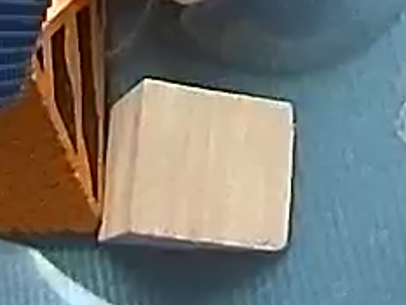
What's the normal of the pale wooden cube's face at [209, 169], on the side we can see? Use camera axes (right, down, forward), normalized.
[0.12, -0.17, -0.98]
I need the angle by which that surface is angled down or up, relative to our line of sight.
up by 9 deg
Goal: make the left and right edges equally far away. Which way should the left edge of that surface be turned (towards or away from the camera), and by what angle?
turn it away from the camera by 8 deg
